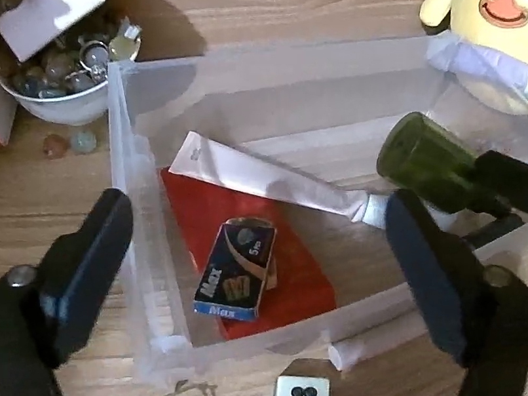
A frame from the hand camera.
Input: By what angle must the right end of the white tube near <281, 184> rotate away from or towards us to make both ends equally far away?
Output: turn it away from us by 6 degrees
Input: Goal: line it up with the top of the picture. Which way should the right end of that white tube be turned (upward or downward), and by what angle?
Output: turn it up by 18 degrees
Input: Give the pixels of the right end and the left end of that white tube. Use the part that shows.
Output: <387, 216> and <176, 147>
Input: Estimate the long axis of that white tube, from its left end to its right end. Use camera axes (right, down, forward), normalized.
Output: x=0.94, y=0.32, z=-0.12
